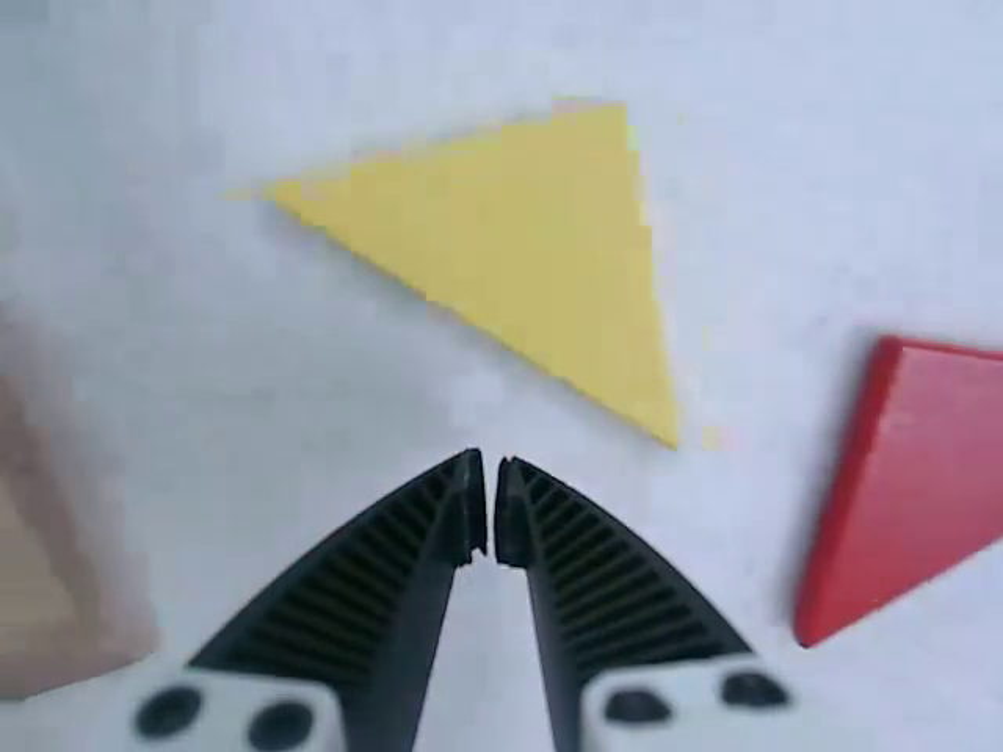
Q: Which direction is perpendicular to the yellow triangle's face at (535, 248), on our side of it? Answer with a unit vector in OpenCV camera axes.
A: x=-0.04, y=0.21, z=-0.98
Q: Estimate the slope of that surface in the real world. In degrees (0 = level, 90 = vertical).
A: 1 degree.
